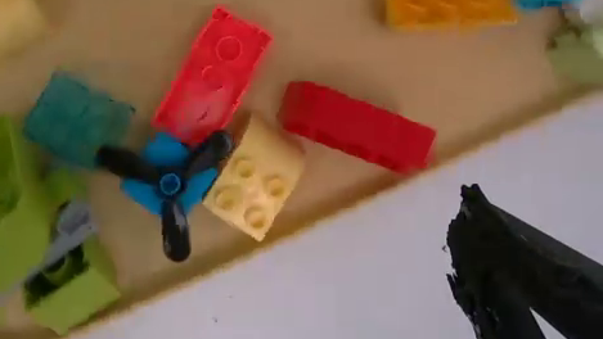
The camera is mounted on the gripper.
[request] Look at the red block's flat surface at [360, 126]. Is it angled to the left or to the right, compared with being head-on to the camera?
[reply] Right.
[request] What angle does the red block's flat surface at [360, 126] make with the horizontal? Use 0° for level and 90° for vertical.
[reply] 4°.
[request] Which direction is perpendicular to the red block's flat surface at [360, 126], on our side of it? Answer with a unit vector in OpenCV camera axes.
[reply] [0.28, 0.08, -0.96]
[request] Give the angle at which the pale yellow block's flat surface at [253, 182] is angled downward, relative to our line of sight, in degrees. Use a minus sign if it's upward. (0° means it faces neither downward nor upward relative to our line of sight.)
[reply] 5
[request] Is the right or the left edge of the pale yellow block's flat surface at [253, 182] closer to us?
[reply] Left.
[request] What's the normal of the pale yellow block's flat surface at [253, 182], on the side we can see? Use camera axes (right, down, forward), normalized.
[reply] [0.35, 0.06, -0.94]
